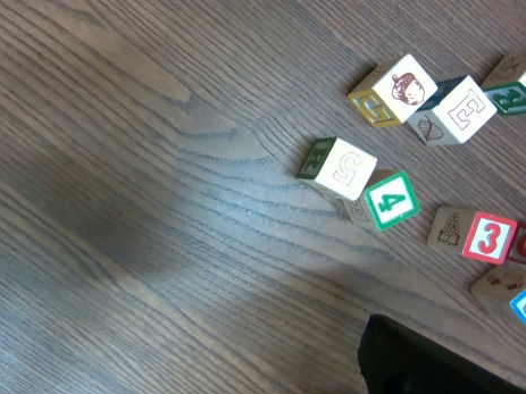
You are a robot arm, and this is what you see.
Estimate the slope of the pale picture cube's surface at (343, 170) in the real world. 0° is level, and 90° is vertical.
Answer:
2 deg.
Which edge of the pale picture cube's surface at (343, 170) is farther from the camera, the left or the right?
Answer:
The right edge.
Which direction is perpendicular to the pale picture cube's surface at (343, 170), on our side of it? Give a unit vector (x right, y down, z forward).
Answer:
(0.29, 0.11, -0.95)
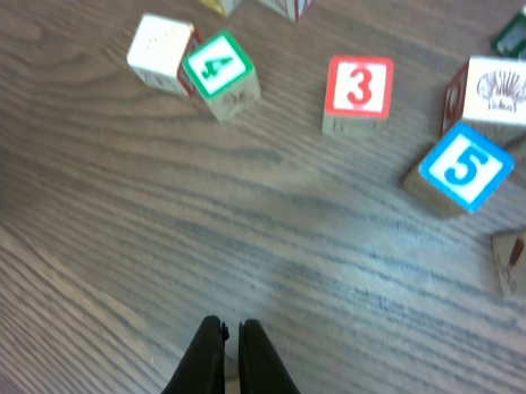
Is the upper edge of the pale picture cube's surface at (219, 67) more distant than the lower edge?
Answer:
Yes.
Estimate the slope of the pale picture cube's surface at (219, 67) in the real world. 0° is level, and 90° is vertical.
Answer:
1 deg.
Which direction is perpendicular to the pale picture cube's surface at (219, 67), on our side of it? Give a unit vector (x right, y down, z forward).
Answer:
(-0.11, -0.16, -0.98)
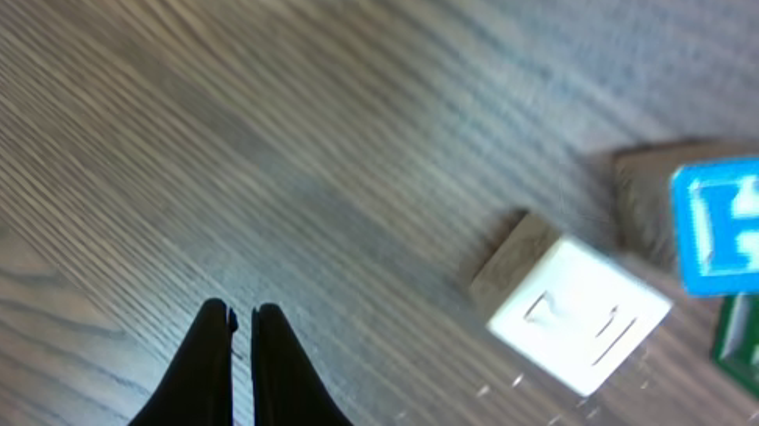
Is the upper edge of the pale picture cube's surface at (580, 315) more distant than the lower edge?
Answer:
No.
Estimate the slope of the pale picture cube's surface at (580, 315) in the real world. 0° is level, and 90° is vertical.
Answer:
1 deg.
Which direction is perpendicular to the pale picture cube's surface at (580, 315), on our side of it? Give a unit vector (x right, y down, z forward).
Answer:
(0.00, 0.23, -0.97)
